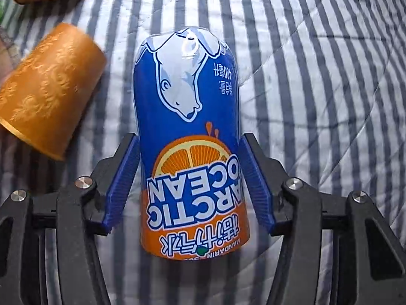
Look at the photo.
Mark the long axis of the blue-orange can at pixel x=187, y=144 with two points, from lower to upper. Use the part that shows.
x=196, y=259 and x=179, y=28

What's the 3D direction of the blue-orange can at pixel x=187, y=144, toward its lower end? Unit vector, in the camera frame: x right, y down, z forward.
x=0.08, y=1.00, z=-0.02

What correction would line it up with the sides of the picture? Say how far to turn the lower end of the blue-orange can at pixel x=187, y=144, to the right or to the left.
turn it left by 4°

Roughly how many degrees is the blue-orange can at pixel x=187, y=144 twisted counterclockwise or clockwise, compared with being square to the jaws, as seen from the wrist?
CCW by 5°

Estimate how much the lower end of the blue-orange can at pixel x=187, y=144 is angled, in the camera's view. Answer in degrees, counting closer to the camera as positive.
4

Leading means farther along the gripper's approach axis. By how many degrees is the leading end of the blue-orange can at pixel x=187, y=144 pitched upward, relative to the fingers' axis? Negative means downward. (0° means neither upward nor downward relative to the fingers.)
56

